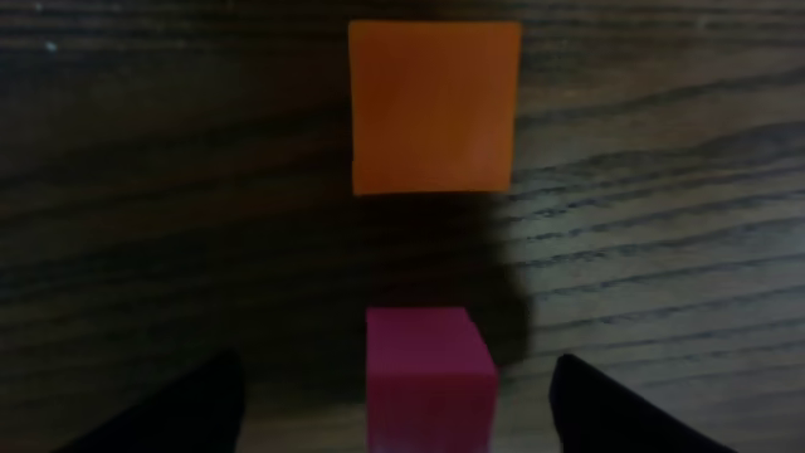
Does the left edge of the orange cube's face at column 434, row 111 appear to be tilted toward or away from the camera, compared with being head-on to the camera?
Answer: Toward the camera
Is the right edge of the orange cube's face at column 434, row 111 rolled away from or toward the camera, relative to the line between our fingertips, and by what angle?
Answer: Away from the camera by 8 deg
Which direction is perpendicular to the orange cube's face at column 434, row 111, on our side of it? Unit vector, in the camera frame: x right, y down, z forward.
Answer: x=0.09, y=0.29, z=-0.95
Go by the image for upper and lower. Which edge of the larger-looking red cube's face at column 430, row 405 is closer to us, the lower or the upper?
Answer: The upper edge
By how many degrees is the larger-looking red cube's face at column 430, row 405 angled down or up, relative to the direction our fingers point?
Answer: Up by 11 deg
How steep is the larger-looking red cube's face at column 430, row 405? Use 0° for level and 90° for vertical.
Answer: 3 deg
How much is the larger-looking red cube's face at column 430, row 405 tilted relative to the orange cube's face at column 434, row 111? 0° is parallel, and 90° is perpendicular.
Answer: 3 deg
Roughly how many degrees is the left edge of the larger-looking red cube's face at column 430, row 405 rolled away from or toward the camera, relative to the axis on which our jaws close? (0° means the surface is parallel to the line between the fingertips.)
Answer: Toward the camera by 5 deg
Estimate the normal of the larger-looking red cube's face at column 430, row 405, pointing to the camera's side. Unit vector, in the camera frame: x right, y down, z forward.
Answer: x=0.05, y=0.27, z=-0.96
